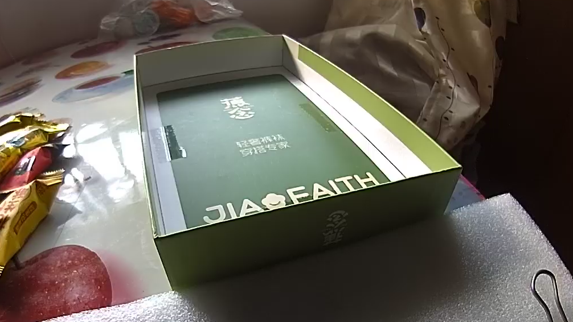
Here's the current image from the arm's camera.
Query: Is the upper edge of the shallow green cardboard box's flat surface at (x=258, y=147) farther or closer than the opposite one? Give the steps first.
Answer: Normal (right, down, forward): x=0.03, y=-0.82, z=-0.57
Result: Farther
